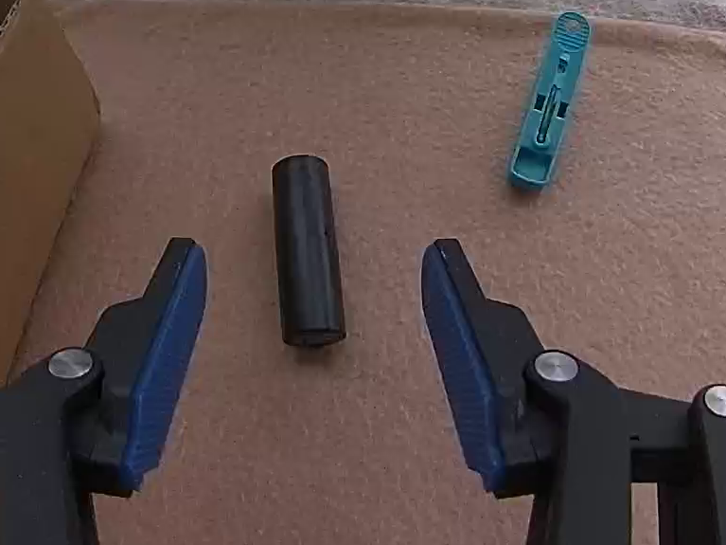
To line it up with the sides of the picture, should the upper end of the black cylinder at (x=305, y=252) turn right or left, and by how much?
turn it right by 4°
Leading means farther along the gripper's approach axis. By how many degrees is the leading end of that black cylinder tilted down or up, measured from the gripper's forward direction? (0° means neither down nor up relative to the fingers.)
up by 37°
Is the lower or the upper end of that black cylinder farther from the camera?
upper
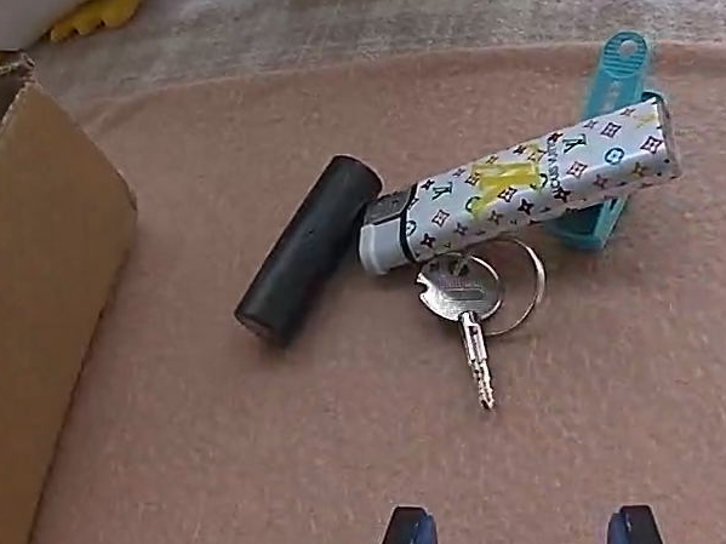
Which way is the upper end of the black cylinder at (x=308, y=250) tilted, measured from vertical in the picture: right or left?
right
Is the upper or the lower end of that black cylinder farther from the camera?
upper
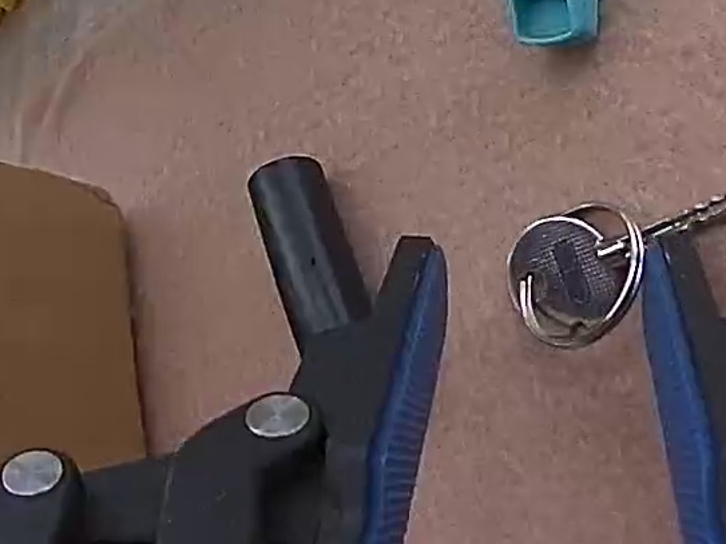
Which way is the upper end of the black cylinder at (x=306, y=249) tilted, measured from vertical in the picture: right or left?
left
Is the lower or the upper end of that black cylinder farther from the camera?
upper
